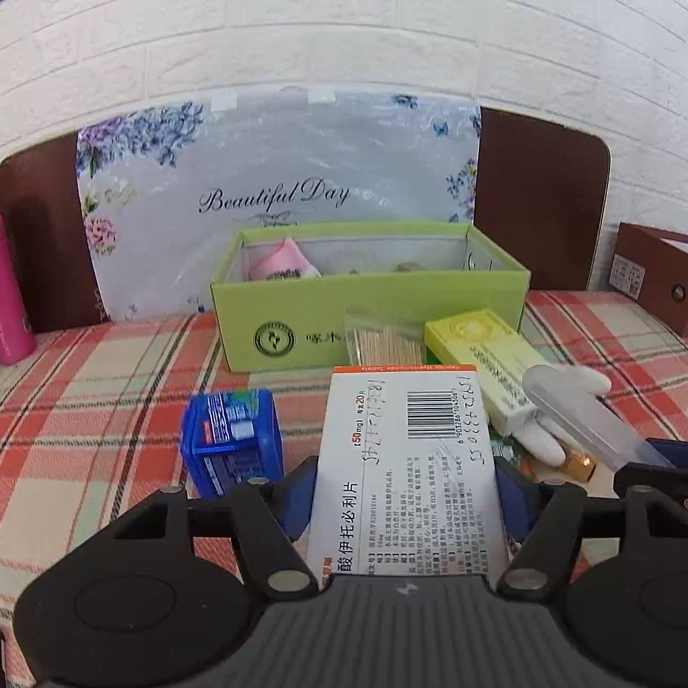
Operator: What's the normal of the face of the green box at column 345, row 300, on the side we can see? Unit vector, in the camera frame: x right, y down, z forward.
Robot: (0.09, 0.53, -0.84)
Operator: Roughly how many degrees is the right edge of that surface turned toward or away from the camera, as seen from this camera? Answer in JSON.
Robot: {"direction": "away", "degrees": 6}
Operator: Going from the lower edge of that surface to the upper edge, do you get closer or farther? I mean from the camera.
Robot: closer
